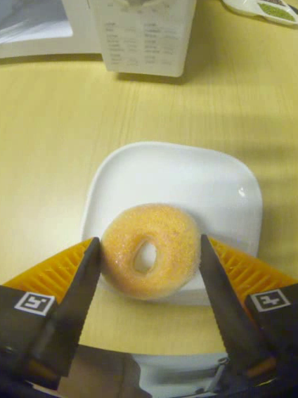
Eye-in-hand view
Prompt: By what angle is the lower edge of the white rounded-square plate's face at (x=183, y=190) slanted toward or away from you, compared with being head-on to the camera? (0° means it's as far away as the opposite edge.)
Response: 9° toward me

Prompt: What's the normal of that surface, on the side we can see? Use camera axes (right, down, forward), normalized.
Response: x=-0.06, y=-0.12, z=-0.99

